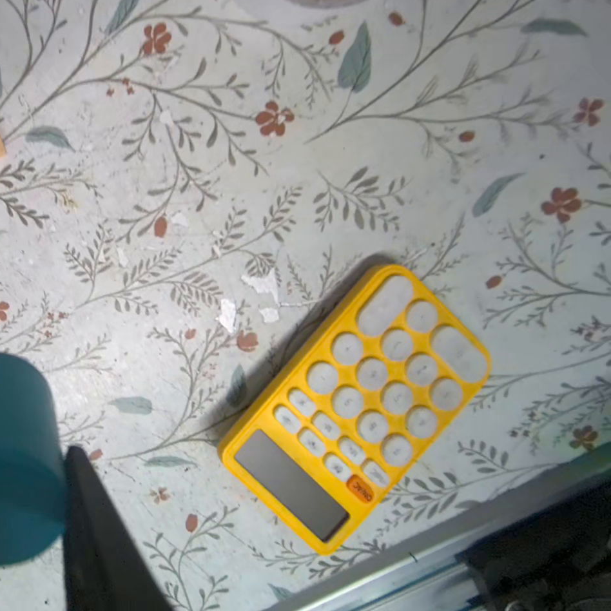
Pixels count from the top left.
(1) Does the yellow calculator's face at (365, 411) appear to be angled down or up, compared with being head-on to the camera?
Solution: Down.
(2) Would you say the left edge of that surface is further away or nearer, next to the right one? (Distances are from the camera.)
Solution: Nearer.
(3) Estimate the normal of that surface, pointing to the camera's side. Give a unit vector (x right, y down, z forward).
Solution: x=0.58, y=0.21, z=-0.79
